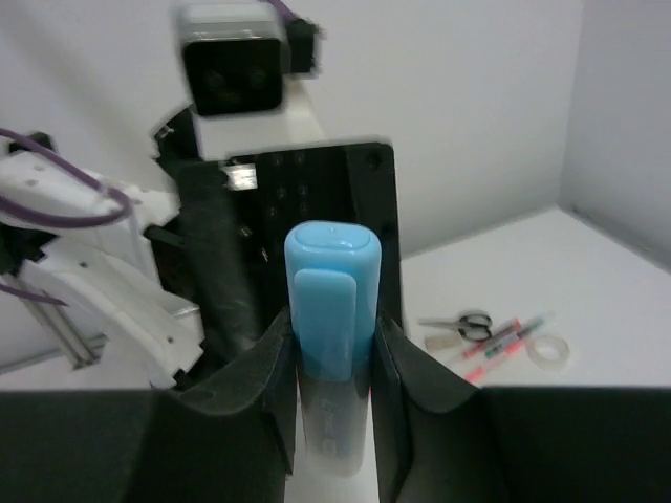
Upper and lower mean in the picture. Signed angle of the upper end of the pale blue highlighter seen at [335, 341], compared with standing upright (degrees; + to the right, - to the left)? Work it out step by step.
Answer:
Ends: upper [337, 221]; lower [333, 475]
Axis, lower to upper (right, down, forward): x=0.01, y=-0.83, z=-0.56
Up: x=-0.18, y=-0.81, z=-0.55
Result: 11
